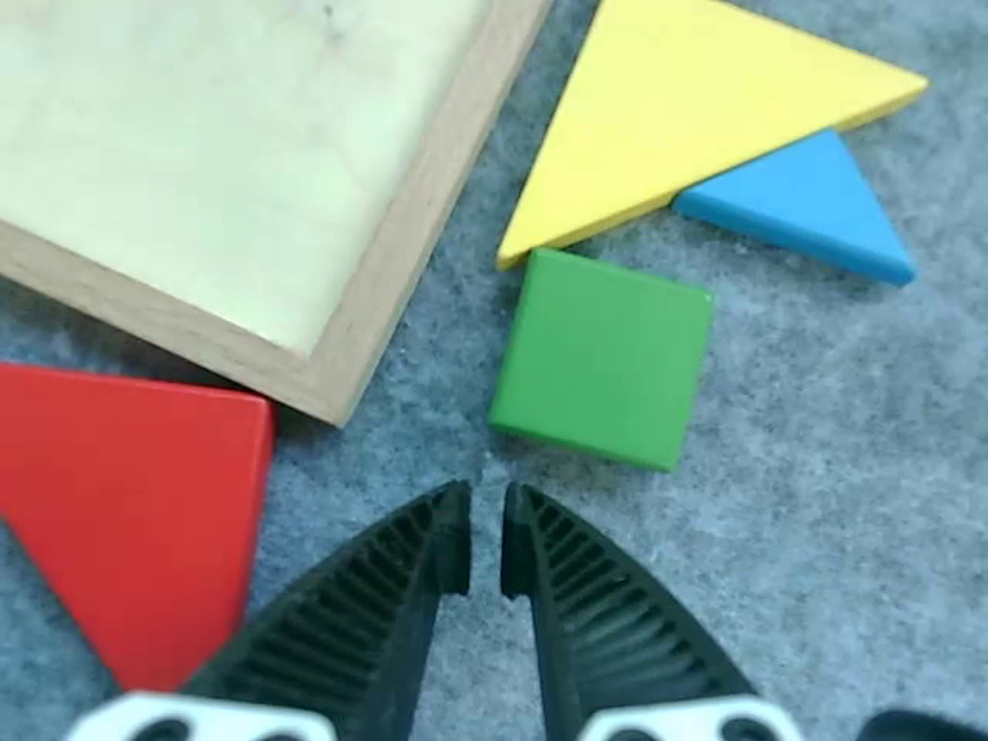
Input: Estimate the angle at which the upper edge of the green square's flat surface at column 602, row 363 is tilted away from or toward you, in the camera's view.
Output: away from me by 8 degrees
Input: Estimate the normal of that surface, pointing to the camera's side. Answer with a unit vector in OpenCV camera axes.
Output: [0.00, -0.12, -0.99]
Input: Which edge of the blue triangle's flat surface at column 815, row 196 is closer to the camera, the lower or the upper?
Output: the lower edge
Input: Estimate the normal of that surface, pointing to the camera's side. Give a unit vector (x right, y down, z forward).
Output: [0.00, -0.16, -0.99]
